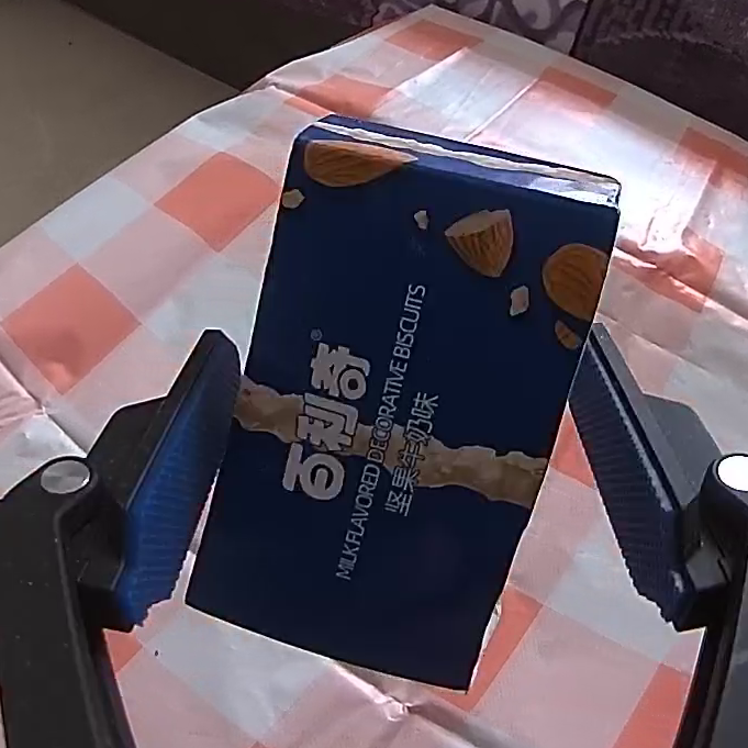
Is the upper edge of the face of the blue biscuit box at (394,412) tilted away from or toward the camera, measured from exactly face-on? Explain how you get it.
Normal (right, down, forward): [-0.16, 0.18, -0.97]
Result: toward
